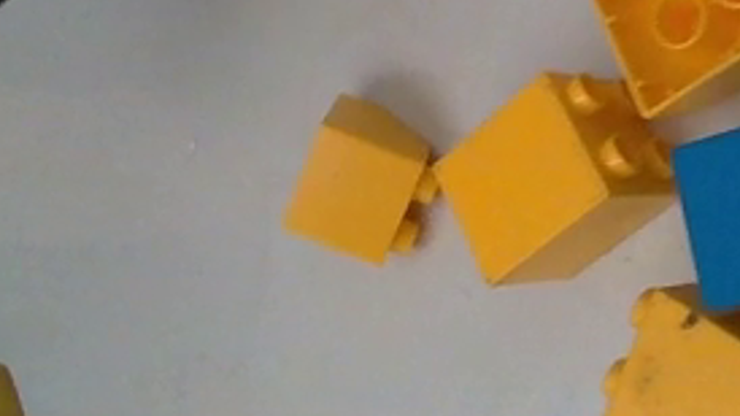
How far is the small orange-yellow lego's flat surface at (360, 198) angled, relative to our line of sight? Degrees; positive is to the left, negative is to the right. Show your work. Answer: Normal (right, down, forward): x=-0.14, y=0.36, z=-0.92
Result: 9
